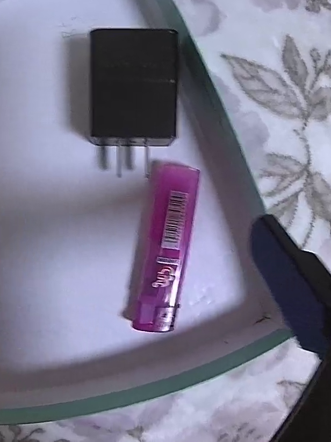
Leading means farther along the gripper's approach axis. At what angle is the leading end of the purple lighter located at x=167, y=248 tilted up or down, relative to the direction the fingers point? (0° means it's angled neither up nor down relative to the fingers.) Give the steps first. Ends: upper x=180, y=164; lower x=152, y=332
Axis, lower to upper (right, down, forward): [0.14, -0.99, -0.02]
Fingers: [-0.13, -0.53, 0.84]
Result: 60 deg up
